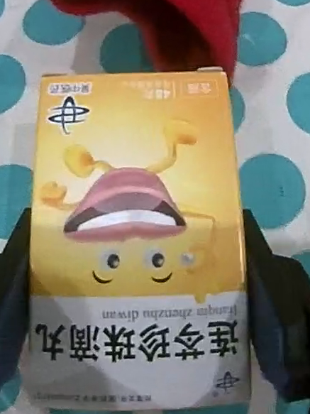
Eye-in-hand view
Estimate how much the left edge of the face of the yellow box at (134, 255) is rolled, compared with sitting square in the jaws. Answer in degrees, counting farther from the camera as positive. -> 2
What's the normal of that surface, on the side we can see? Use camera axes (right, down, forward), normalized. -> [0.01, -0.20, -0.98]
